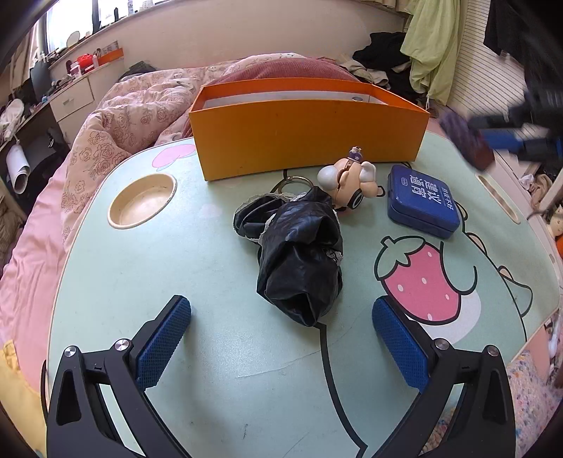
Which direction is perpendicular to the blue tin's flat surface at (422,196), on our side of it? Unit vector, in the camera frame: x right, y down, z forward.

(0.00, -0.64, -0.77)

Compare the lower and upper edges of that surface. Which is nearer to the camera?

The lower edge

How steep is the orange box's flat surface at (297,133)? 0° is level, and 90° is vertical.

89 deg

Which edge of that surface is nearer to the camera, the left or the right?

The left edge

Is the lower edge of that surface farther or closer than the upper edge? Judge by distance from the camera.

Farther

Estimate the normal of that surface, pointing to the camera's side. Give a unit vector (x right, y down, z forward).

(0.20, 0.75, -0.63)

